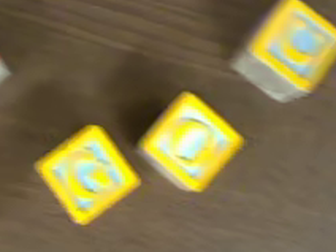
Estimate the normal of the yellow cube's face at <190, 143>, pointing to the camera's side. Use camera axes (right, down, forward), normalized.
x=0.16, y=-0.10, z=-0.98

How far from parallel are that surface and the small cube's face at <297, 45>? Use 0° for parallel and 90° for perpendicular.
0 degrees

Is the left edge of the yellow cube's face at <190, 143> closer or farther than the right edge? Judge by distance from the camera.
closer

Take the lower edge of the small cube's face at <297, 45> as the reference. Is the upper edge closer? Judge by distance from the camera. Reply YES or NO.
NO

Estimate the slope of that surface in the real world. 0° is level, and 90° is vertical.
1 degree

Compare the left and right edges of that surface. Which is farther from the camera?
right

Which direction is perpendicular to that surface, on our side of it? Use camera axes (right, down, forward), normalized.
x=0.16, y=-0.09, z=-0.98

